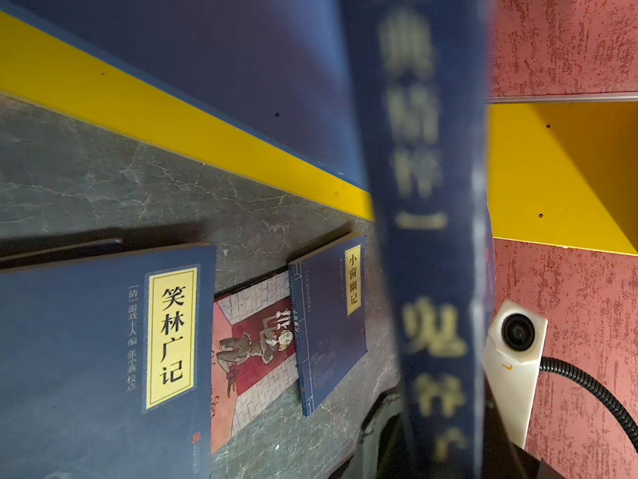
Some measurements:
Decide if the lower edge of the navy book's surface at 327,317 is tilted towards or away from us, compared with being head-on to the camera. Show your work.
Normal (right, down, forward): x=0.74, y=0.12, z=-0.66
Result: away
